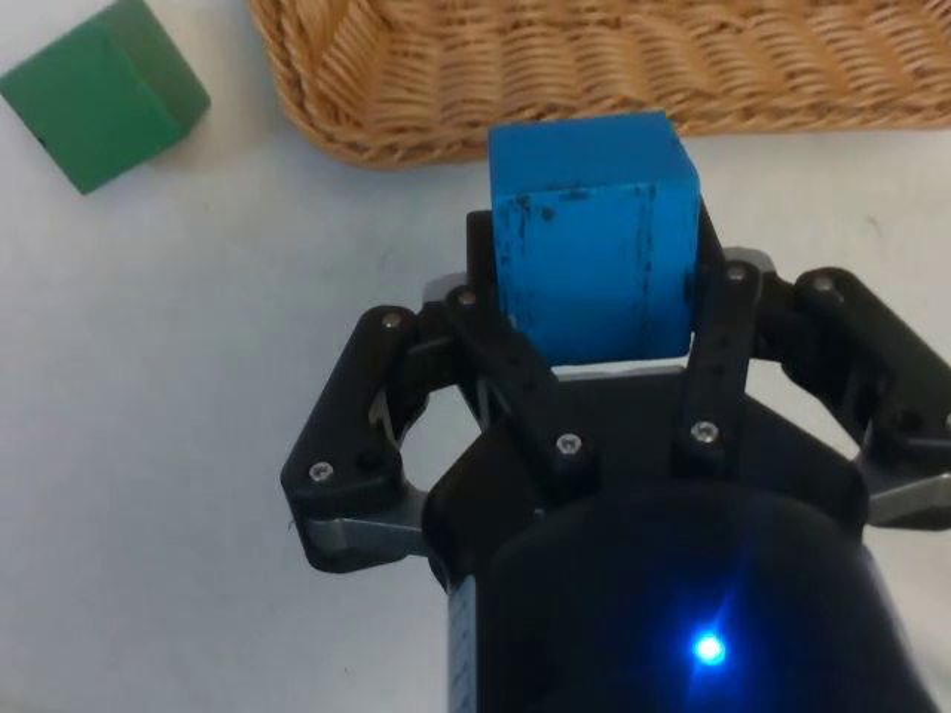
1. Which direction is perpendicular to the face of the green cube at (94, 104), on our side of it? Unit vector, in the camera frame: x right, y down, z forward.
(0.04, 0.49, -0.87)
